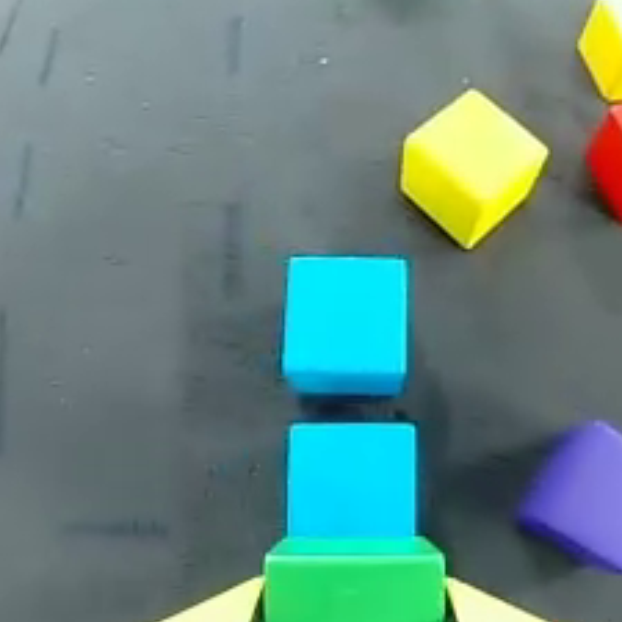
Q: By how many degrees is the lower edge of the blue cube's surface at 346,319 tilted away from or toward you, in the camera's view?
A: 18 degrees toward
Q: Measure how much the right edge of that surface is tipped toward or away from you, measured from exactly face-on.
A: 1 degree toward
